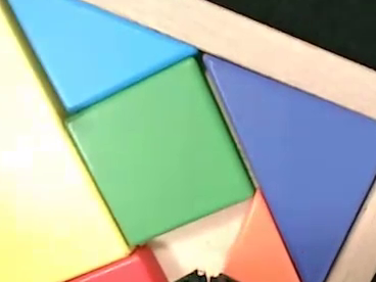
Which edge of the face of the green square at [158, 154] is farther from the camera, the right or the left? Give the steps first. Normal (right, down, forward): x=-0.16, y=0.15, z=-0.98
Result: left
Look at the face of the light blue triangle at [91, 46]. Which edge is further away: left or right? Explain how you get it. Normal (right, down, forward): x=-0.18, y=0.16, z=-0.97
Result: left
